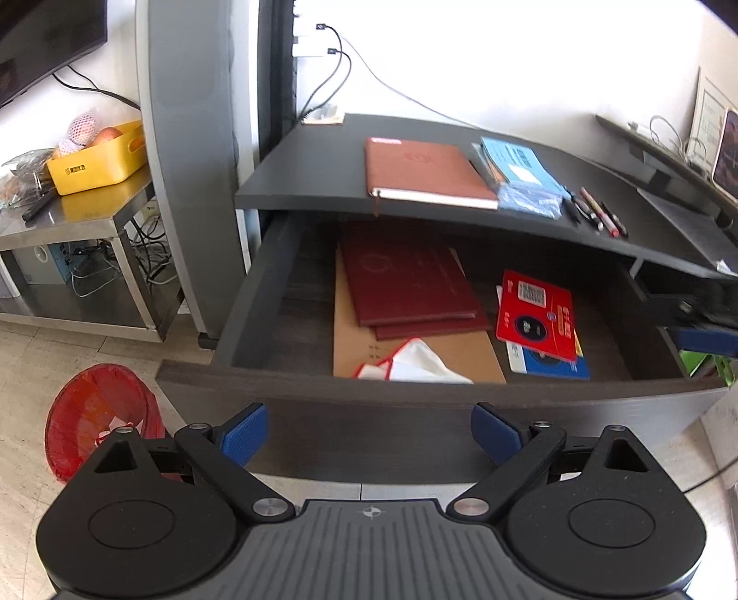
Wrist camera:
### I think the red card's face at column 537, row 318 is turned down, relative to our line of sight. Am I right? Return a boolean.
False

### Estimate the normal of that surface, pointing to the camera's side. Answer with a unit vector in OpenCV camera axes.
x=0.05, y=-0.71, z=-0.70

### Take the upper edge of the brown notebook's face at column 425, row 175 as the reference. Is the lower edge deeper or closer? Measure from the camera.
Closer

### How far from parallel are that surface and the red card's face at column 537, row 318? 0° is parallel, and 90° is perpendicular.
1 degree

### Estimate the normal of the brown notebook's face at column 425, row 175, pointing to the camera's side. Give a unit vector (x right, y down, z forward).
x=0.05, y=-0.72, z=-0.69

